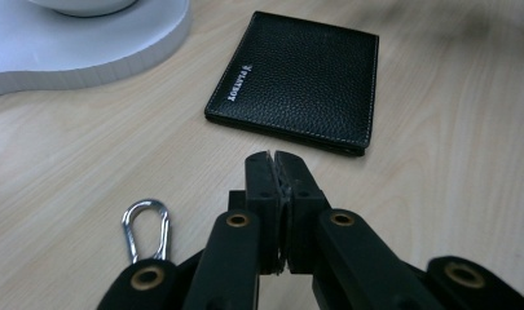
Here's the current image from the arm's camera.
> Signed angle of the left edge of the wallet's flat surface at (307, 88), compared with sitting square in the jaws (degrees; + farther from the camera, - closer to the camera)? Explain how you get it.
Normal (right, down, forward): [0.08, -0.54, -0.84]
Line between the fingertips: [1.00, 0.00, 0.04]
Result: -2
